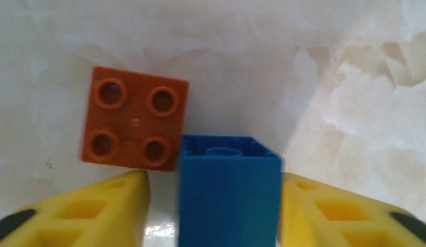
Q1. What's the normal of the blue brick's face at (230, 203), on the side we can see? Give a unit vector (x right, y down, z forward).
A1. x=0.18, y=0.12, z=-0.98

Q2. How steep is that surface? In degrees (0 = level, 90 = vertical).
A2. 3°

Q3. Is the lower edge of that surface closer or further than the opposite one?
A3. Further

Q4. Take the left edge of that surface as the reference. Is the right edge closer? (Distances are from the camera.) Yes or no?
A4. No

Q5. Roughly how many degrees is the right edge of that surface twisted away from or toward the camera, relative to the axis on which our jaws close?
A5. Away by 10°

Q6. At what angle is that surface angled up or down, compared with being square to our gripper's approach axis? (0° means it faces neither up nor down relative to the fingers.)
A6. Up by 27°

